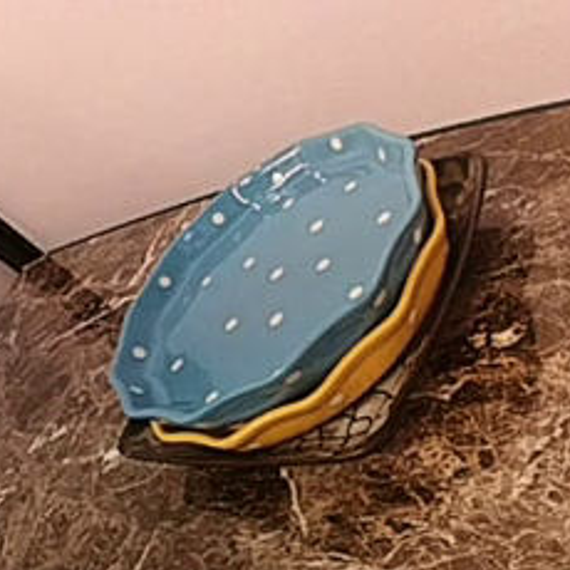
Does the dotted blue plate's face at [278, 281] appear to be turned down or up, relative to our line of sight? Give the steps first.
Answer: Normal (right, down, forward): x=-0.62, y=-0.63, z=-0.46
Result: up
